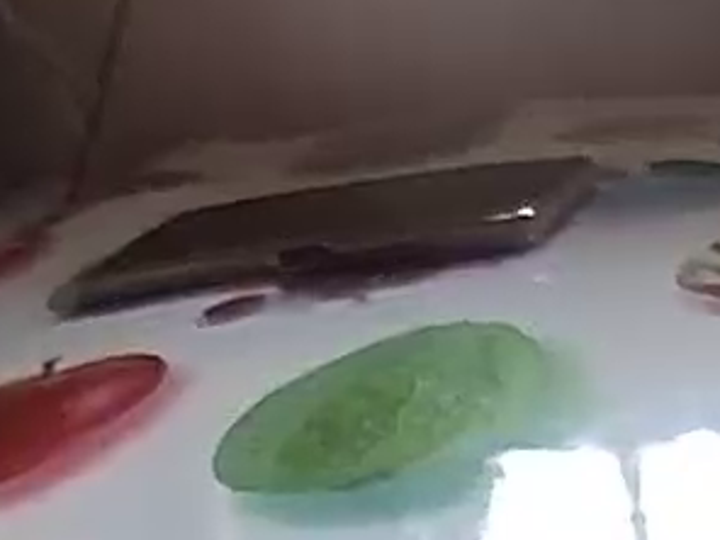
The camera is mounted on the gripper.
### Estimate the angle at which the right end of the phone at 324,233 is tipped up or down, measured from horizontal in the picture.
Up by 8°.

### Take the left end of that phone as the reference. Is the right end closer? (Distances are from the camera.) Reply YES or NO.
YES

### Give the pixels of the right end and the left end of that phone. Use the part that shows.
603,203 and 48,283

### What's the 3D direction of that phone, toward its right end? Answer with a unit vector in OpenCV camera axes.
x=0.89, y=-0.11, z=-0.44

